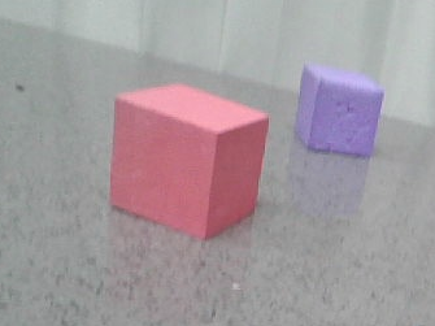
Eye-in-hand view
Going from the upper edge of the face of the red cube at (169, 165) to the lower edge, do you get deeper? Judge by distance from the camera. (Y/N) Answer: Y
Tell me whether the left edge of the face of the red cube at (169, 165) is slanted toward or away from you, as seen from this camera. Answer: away
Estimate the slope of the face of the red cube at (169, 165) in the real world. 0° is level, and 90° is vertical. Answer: 90°
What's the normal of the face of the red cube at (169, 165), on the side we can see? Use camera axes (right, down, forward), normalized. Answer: x=-0.51, y=0.21, z=-0.83
